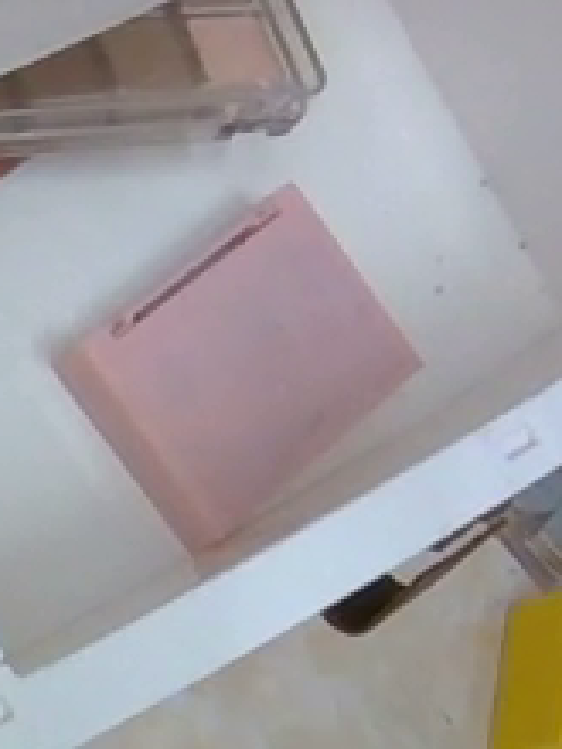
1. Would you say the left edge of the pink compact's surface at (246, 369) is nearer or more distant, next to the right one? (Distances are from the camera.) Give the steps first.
Normal (right, down, forward): x=0.59, y=-0.35, z=-0.72
Result: Nearer.
